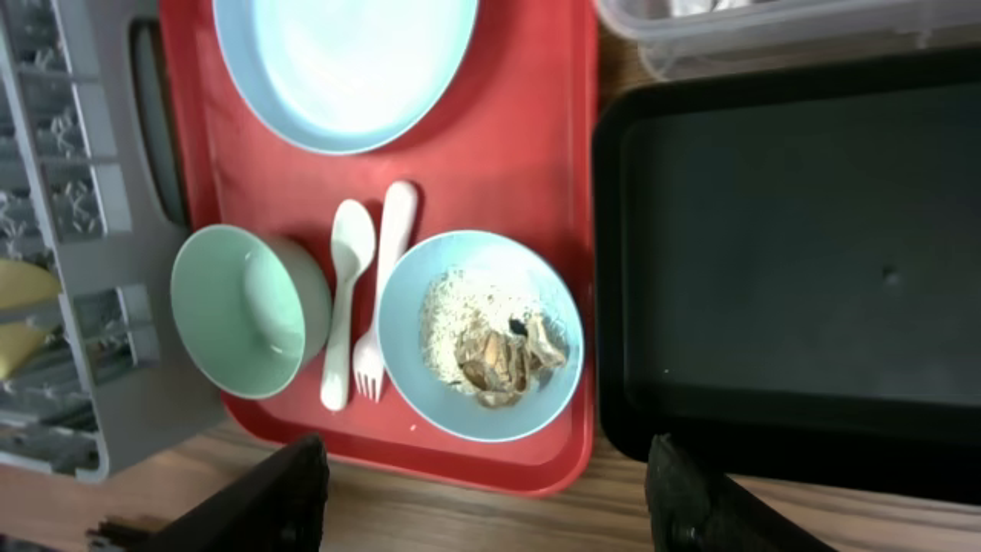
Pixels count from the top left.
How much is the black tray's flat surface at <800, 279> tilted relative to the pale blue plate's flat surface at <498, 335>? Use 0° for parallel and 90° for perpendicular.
13°

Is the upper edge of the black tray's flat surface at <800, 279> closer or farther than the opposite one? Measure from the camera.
closer

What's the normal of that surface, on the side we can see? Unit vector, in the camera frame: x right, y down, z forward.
x=-0.35, y=0.21, z=-0.91

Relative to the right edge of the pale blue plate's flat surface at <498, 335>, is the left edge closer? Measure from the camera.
no

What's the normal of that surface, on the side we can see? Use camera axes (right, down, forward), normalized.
x=-0.23, y=0.03, z=-0.97

